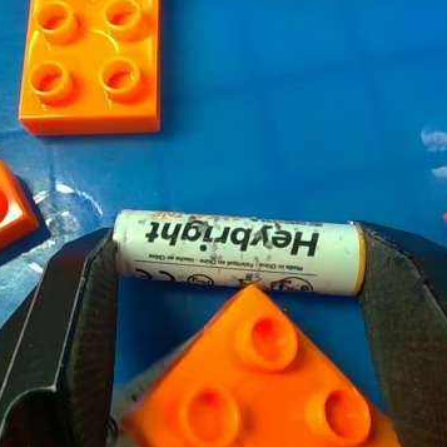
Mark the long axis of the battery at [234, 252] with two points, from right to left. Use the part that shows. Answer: [364, 267] and [113, 238]
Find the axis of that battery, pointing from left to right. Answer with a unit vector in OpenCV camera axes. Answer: (0.99, 0.11, 0.04)
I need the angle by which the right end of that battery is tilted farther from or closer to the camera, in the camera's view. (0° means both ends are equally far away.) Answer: farther by 4°
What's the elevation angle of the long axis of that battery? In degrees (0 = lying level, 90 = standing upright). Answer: 1°
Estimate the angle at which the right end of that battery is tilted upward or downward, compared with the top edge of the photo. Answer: down by 7°
